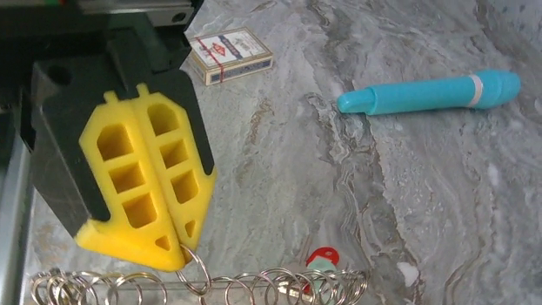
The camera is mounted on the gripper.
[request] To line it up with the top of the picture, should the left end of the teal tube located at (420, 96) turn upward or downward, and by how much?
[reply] Turn it upward by 6 degrees
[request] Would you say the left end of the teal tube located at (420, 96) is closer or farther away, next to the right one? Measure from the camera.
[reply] Closer
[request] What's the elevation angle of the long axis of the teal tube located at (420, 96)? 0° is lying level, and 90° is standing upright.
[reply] 4 degrees
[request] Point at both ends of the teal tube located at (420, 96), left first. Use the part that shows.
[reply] (337, 104) and (520, 86)
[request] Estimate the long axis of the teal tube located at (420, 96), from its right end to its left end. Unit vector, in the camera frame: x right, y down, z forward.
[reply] x=-0.96, y=0.12, z=-0.25
